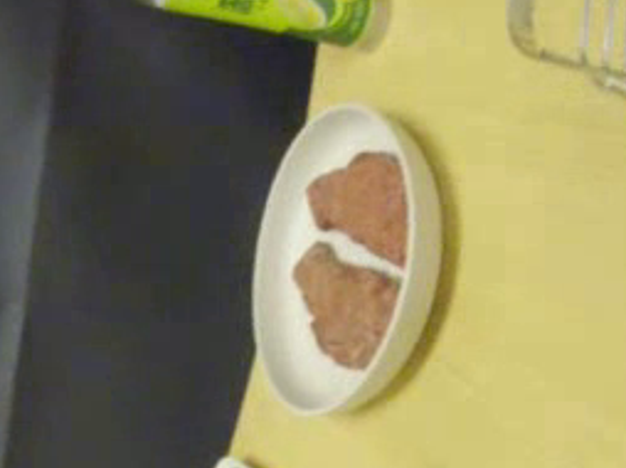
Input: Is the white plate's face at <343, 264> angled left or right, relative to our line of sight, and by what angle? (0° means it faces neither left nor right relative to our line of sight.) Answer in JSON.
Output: {"direction": "left", "degrees": 58}
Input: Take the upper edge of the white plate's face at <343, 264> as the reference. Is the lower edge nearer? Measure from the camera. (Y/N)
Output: Y
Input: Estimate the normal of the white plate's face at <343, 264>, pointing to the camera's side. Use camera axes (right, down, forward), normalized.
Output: [-0.86, -0.14, -0.49]
